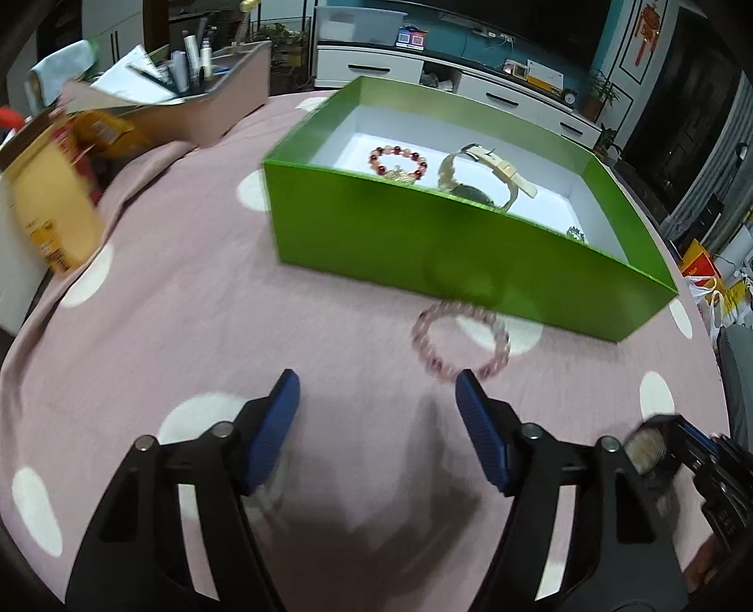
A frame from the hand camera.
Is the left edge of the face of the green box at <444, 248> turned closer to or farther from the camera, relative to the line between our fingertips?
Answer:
farther
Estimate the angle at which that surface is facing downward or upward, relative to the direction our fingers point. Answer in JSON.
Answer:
{"direction": "down", "degrees": 40}
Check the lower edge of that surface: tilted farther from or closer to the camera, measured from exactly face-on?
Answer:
farther
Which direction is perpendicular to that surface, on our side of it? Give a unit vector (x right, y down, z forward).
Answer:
[-0.18, 0.83, -0.53]
